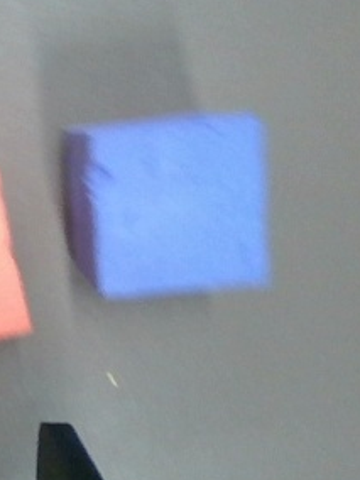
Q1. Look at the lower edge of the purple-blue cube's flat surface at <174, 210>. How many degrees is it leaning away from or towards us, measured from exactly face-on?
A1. 8 degrees away

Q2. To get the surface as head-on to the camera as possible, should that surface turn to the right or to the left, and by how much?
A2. turn it 15 degrees left

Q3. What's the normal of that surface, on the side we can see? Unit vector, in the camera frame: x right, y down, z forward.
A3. (0.26, 0.17, -0.95)

